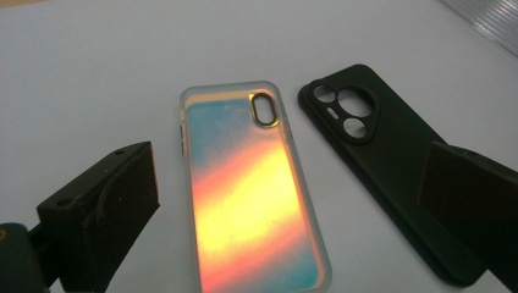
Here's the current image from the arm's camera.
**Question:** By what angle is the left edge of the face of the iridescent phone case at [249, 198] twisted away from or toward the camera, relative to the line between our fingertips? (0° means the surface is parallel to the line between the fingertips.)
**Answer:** toward by 6 degrees

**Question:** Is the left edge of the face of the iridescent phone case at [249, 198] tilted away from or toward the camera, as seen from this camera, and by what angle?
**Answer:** toward by 4 degrees

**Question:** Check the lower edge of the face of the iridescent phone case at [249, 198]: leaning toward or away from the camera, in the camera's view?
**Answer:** toward

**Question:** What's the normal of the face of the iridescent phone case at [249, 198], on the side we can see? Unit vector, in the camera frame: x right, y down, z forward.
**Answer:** [0.10, -0.48, -0.87]

